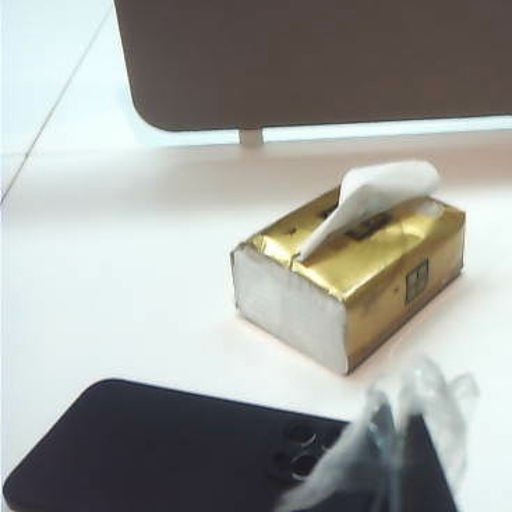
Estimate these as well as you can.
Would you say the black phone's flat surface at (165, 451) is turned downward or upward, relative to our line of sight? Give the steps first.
Normal (right, down, forward): (-0.10, -0.81, -0.58)
Result: upward
